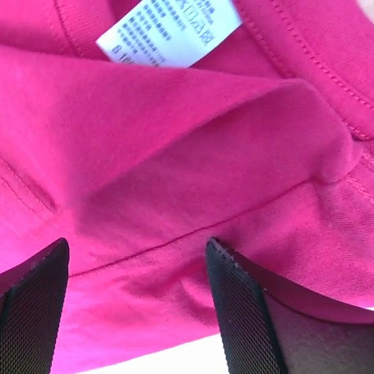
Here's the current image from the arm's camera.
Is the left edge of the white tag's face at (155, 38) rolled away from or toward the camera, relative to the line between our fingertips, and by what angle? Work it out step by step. Normal (right, down, forward): x=-0.10, y=0.51, z=-0.86
Line between the fingertips: x=0.99, y=0.00, z=0.13
Result: 12° away
